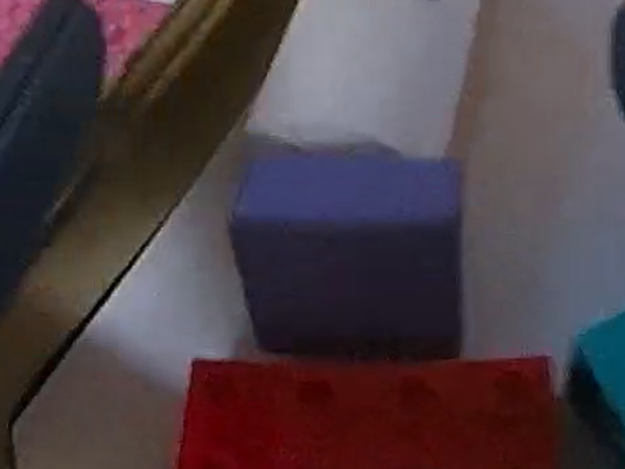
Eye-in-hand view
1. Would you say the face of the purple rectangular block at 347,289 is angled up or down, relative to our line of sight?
Down.
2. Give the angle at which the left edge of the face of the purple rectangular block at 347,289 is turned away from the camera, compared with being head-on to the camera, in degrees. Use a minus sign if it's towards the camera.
7
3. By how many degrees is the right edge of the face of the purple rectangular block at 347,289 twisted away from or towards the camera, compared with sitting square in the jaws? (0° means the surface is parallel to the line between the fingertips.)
5° towards.
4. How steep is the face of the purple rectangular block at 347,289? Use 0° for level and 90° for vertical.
71°.
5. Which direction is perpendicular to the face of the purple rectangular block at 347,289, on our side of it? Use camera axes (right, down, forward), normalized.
(-0.12, 0.70, -0.70)
